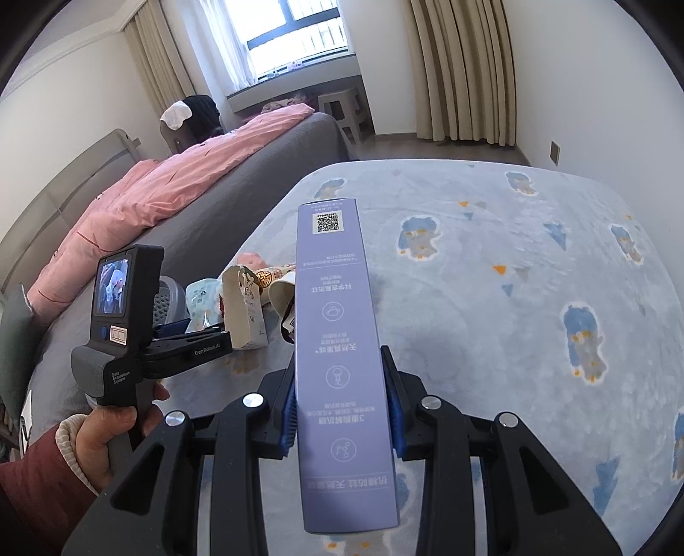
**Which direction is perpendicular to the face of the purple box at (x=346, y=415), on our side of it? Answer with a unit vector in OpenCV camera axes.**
x=-0.09, y=-0.58, z=-0.81

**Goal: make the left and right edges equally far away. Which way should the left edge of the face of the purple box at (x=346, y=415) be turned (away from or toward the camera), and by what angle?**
turn it 4° toward the camera

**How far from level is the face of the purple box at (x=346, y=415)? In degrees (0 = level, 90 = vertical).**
13°

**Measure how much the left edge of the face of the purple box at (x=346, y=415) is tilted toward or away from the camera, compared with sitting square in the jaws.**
5° away

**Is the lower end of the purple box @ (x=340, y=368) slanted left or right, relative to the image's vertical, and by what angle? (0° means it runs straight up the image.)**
5° right

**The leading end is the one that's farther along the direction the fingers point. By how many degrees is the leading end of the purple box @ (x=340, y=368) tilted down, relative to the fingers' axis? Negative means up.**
-43

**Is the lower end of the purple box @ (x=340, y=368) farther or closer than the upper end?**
closer

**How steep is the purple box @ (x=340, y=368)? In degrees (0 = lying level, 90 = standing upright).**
11°

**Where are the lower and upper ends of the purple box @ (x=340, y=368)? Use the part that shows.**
(x=354, y=532) and (x=328, y=199)

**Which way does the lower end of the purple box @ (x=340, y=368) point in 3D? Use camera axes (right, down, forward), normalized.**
x=0.08, y=0.83, z=-0.55

